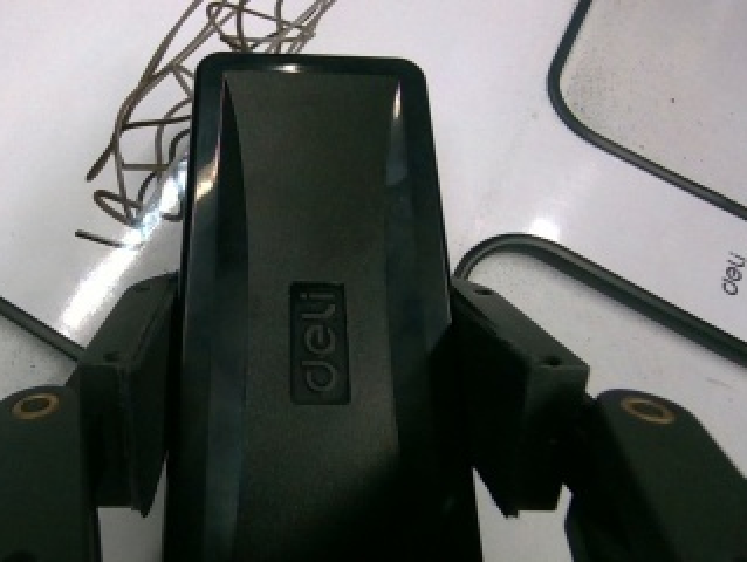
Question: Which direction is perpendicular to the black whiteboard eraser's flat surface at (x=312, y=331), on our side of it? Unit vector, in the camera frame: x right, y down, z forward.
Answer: x=0.25, y=-0.33, z=-0.91

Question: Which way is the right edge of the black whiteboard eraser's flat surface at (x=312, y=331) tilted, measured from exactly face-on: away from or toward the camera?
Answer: Away.

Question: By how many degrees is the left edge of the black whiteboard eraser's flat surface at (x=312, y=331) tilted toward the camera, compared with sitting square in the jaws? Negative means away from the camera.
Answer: 3

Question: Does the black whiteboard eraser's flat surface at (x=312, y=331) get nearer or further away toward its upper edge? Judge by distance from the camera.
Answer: Further away.

